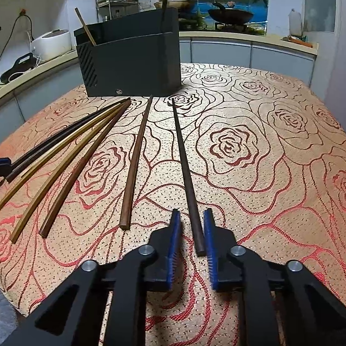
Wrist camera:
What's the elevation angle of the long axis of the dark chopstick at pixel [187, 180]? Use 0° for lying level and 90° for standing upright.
1°
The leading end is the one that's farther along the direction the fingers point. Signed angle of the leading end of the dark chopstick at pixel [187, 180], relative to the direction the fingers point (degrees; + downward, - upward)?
-28
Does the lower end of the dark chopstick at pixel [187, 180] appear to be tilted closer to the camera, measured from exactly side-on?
Yes
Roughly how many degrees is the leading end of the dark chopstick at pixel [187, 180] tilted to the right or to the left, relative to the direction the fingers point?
Left by 10°
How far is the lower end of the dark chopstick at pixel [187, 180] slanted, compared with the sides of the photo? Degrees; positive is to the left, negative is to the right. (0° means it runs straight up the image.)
-11
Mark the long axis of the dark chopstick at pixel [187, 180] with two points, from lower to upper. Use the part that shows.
[202, 255] and [173, 104]
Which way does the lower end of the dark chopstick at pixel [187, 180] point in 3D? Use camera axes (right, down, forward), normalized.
x=0.08, y=0.68, z=-0.73
